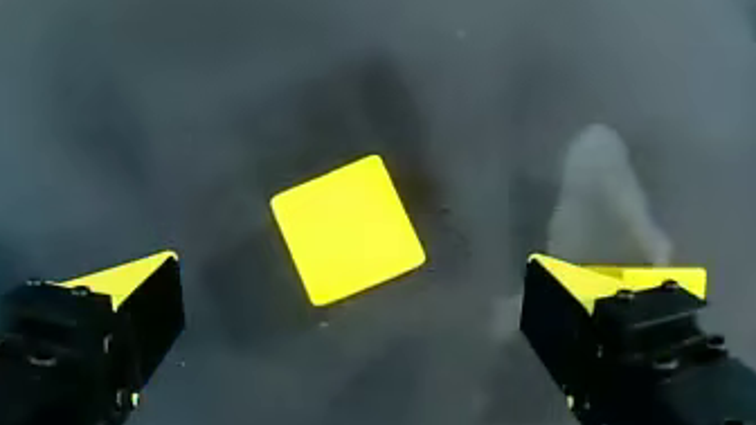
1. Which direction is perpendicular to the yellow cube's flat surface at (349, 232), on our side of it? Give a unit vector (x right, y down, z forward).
(0.07, 0.00, -1.00)
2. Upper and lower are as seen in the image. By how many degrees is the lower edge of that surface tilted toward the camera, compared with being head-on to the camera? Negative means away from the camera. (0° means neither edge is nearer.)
-3
